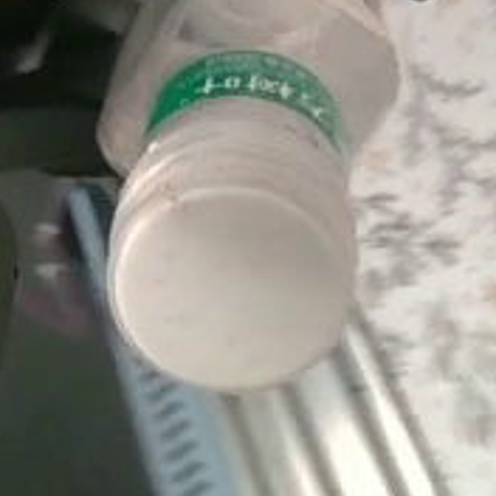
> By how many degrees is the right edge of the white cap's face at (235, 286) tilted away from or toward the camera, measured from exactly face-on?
1° away
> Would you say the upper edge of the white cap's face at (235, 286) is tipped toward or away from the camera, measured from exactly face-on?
toward
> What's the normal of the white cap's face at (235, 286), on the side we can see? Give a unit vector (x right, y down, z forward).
x=0.02, y=0.46, z=-0.89
